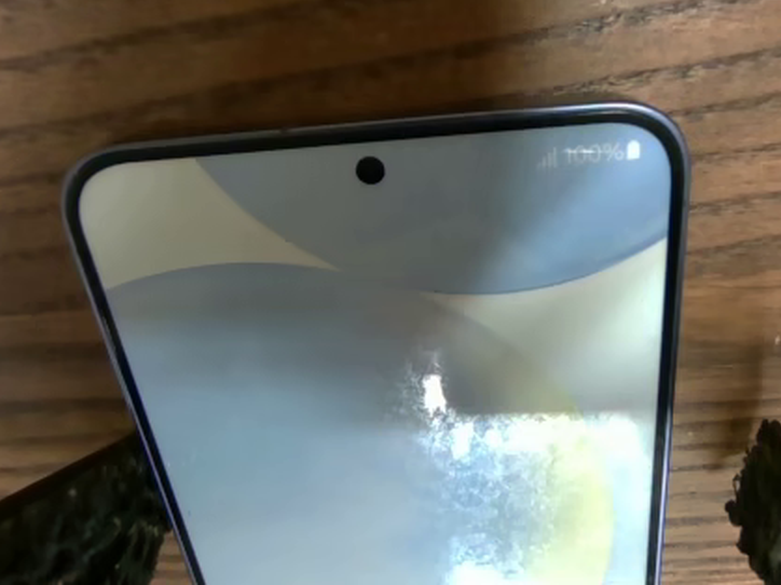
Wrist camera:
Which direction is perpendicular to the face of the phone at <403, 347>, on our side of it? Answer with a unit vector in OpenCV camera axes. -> [-0.09, 0.46, -0.88]
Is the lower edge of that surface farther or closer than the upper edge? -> farther
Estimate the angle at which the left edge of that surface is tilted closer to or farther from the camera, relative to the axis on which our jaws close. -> closer by 1 degree
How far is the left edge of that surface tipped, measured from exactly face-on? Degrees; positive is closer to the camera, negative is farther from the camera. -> -5
